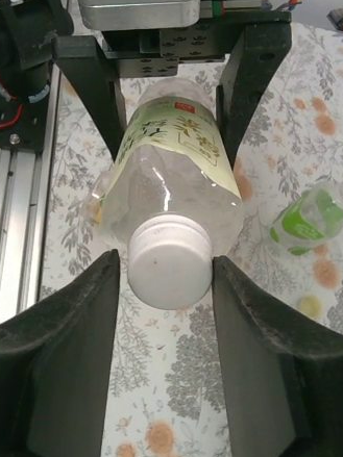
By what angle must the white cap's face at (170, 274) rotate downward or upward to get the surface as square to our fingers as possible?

Turn it down by 26 degrees

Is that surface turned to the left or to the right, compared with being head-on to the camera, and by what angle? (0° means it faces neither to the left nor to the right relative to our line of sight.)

Right by 2 degrees

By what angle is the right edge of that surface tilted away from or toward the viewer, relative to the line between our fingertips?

Away by 2 degrees

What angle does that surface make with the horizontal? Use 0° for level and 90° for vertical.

48 degrees

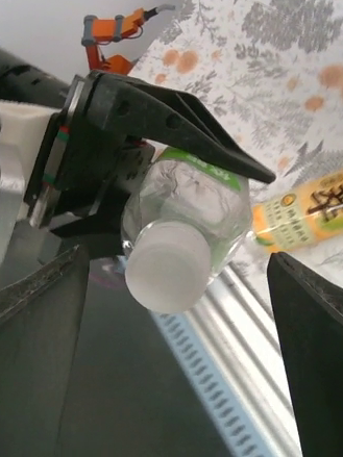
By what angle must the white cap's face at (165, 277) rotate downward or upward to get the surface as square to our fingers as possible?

Turn it down by 36 degrees

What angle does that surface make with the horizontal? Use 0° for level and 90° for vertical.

42 degrees

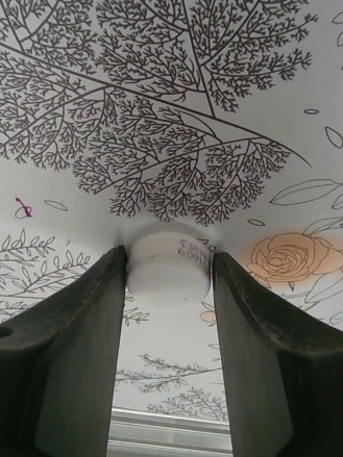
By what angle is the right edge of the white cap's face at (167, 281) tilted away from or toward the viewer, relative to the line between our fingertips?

Toward by 2 degrees

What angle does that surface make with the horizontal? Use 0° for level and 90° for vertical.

2 degrees

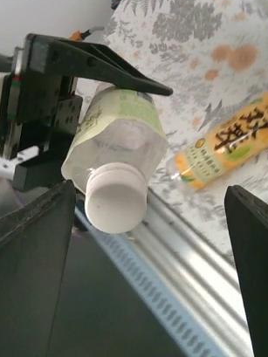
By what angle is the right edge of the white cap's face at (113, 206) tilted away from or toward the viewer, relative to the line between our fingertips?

Away by 7 degrees

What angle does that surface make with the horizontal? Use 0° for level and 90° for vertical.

56 degrees

